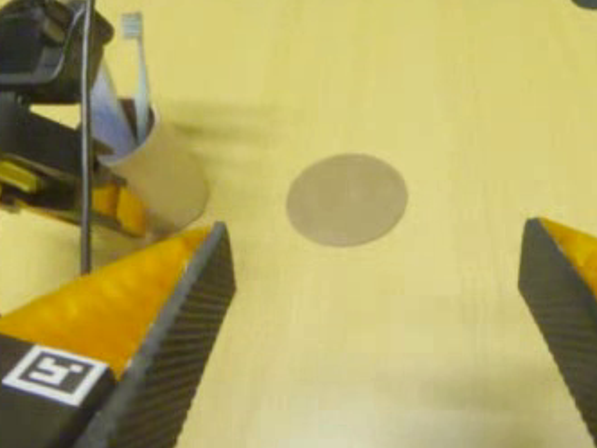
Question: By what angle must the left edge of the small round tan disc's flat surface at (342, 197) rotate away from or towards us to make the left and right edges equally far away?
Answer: turn it towards us by 13°

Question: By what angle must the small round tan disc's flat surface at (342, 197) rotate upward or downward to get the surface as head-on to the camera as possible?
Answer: turn it downward by 32°

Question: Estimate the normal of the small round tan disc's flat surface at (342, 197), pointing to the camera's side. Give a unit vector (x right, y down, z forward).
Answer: [-0.25, -0.47, -0.85]

